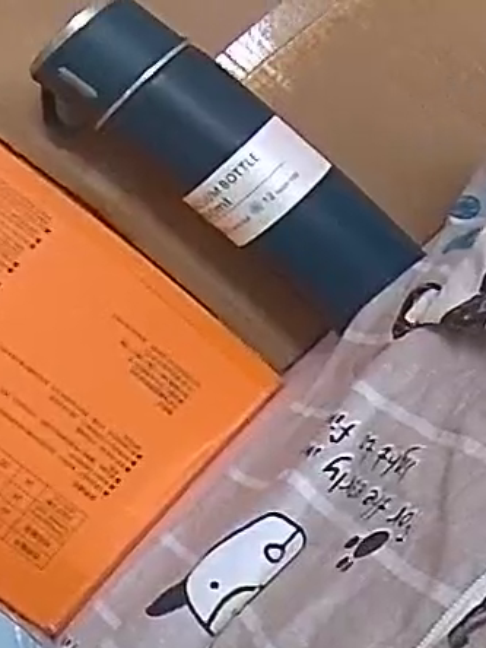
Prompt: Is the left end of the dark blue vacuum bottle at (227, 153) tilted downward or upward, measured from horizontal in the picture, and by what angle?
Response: 39° up

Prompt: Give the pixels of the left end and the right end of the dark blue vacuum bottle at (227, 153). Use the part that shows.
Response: (61, 28) and (383, 290)

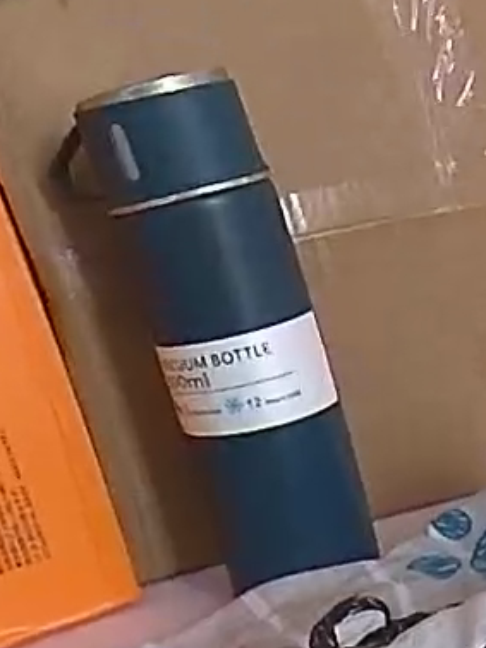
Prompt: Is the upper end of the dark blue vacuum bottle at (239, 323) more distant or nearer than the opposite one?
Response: nearer

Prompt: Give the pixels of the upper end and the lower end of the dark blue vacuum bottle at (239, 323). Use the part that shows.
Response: (156, 78) and (308, 576)

